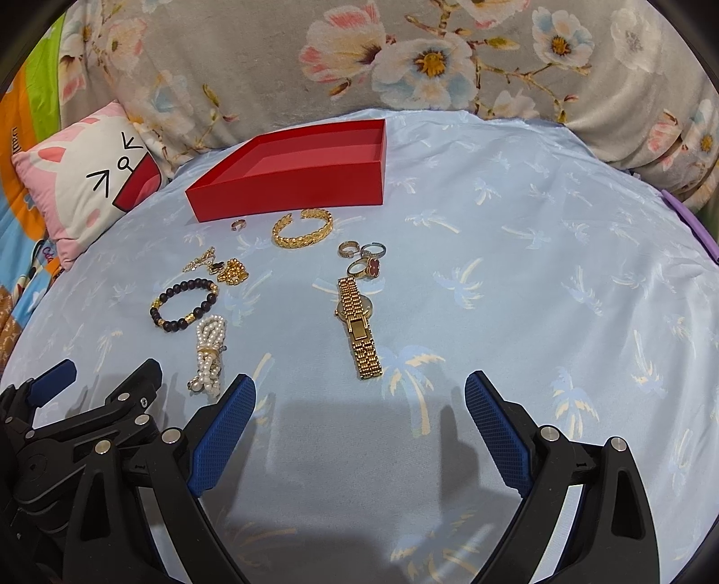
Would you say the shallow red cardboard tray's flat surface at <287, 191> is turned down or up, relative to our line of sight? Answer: down
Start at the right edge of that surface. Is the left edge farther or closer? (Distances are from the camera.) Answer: farther
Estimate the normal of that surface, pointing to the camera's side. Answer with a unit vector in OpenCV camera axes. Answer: [-0.10, 0.71, -0.69]
